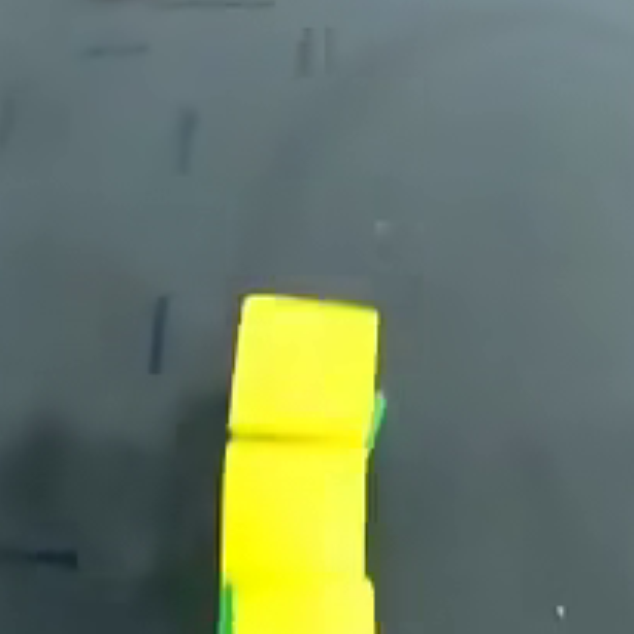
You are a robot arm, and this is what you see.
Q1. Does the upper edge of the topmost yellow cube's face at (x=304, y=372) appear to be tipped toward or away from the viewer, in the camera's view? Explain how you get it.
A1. Normal (right, down, forward): x=0.10, y=-0.35, z=-0.93
Result: away

